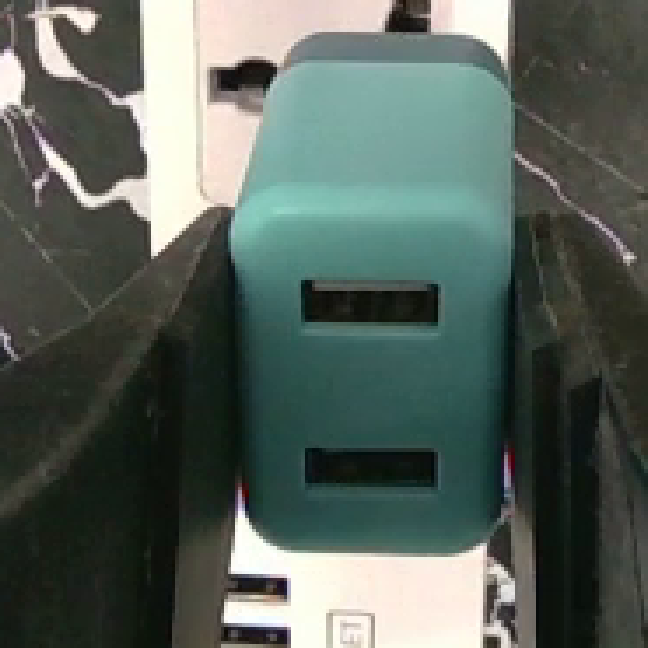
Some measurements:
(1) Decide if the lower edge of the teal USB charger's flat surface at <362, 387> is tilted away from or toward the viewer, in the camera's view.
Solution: Away from the viewer.
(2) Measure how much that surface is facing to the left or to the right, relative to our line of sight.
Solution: To the left by 5°.
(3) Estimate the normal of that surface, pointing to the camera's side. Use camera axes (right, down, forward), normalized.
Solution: (-0.10, 0.43, -0.90)
